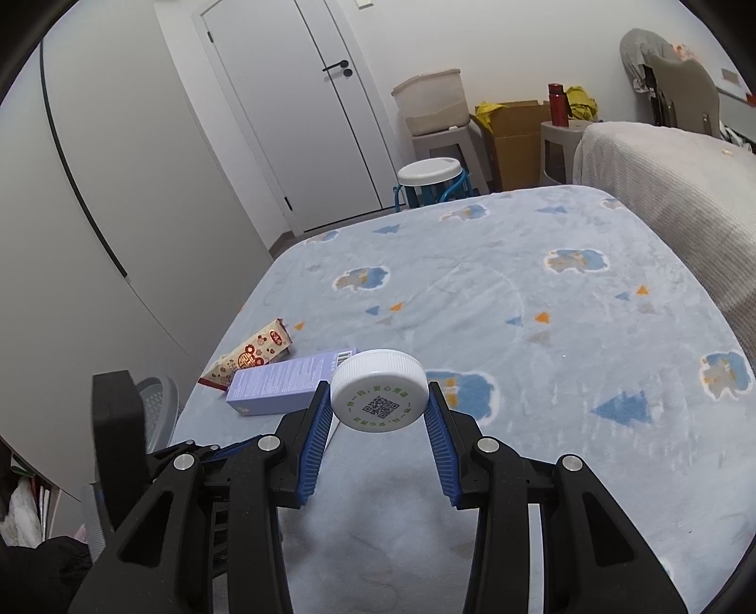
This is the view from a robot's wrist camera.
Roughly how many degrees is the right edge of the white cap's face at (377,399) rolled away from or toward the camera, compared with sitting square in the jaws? Away from the camera by 3 deg
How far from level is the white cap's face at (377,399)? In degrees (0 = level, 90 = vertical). 82 deg
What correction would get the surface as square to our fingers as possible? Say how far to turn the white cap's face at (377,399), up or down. Turn it up by 16 deg
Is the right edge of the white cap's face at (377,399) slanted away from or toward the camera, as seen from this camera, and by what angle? Away from the camera by 5 deg
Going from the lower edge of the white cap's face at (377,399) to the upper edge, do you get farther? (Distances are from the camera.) No
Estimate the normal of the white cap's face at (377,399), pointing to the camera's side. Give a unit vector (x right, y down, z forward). x=0.06, y=0.48, z=-0.87
